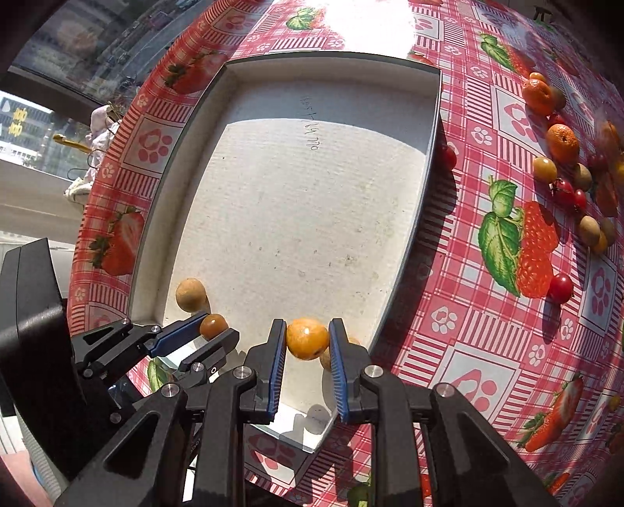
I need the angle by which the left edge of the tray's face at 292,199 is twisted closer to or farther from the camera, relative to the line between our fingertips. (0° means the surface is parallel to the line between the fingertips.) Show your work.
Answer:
Normal (right, down, forward): (-0.27, -0.09, -0.96)
Line between the fingertips: (1.00, 0.00, 0.02)
Result: 17° farther
